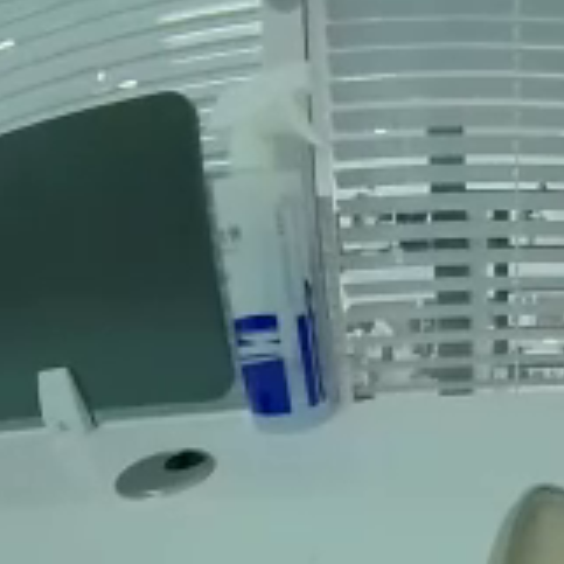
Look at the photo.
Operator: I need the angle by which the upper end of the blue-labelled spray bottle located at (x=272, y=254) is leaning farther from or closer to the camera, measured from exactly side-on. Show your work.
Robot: Ends: upper (x=267, y=64); lower (x=288, y=430)
Axis, lower to upper (right, down, forward): x=-0.06, y=-1.00, z=-0.01
Result: 3° farther.
